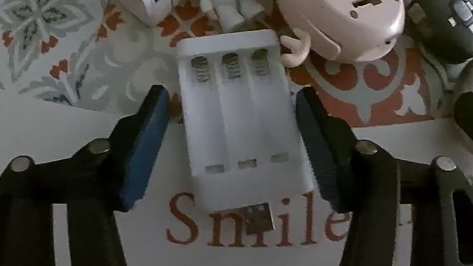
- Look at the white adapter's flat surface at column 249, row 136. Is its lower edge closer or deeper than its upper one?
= Closer
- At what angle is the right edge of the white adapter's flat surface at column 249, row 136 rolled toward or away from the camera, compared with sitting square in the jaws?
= Away by 1 deg
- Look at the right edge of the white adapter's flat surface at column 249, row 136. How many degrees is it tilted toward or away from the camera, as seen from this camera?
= Away by 5 deg
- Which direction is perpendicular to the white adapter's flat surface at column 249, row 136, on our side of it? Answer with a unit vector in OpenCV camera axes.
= [0.04, -0.25, -0.97]
